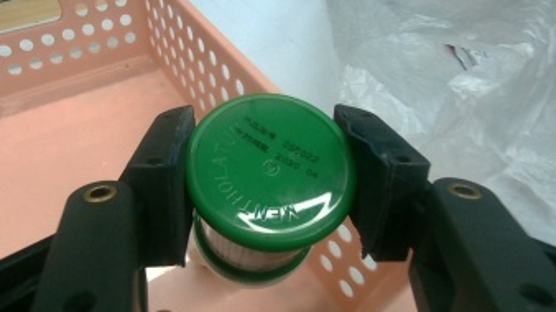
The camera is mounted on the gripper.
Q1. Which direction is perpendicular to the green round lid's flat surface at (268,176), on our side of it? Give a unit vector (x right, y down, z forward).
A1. x=0.13, y=-0.47, z=-0.87

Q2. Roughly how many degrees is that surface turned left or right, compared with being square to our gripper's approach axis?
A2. right by 4°

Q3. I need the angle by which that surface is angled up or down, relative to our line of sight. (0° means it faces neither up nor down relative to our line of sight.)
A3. up by 25°

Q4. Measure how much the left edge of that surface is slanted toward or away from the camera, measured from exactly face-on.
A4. toward by 7°

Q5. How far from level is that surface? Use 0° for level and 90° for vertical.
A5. 11°

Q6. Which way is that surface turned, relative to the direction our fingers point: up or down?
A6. up

